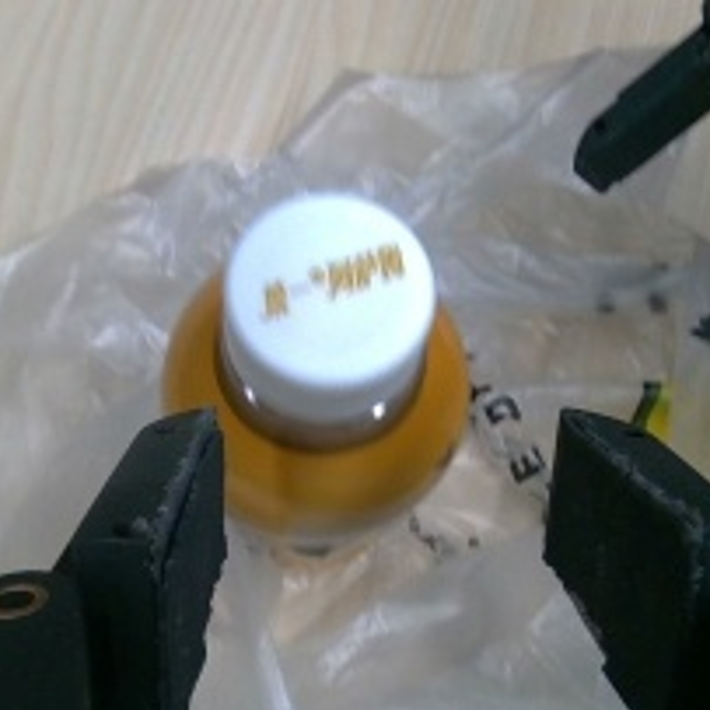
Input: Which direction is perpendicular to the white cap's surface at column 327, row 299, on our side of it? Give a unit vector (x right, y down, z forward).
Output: [0.10, -0.31, -0.95]
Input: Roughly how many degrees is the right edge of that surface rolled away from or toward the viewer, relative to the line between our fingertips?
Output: Away by 3°.
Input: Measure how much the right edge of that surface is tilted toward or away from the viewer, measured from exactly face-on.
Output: Away by 4°.
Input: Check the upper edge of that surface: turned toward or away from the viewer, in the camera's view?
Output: Away.
